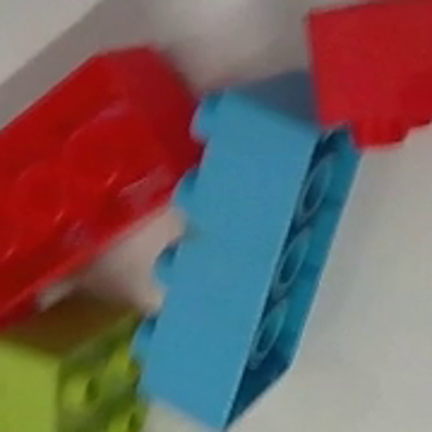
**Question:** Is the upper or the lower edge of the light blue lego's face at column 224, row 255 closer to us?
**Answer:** The upper edge.

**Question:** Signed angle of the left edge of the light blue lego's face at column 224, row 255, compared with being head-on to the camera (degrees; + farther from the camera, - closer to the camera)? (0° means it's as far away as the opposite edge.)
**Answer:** 29

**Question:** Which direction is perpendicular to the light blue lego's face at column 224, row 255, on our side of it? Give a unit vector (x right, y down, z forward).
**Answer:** (-0.47, 0.26, -0.85)

